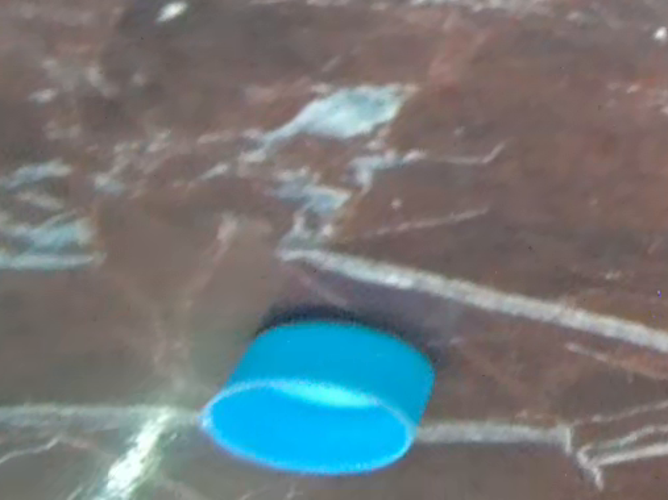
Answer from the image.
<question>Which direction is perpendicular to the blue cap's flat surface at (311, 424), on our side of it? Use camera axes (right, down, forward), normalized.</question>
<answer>x=-0.39, y=0.78, z=-0.48</answer>
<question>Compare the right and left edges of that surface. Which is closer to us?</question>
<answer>the right edge</answer>
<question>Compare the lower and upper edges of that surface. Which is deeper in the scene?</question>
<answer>the lower edge</answer>
